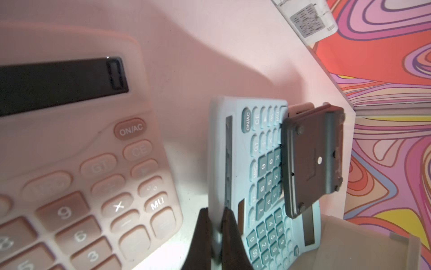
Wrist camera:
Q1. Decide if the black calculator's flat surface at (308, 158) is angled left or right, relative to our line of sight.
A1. Right

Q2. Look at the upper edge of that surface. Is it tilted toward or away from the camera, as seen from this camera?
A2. Toward the camera

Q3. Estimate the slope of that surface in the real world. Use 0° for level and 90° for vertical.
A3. 9°

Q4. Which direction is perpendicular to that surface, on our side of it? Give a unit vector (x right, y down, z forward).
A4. (0.47, 0.11, -0.88)

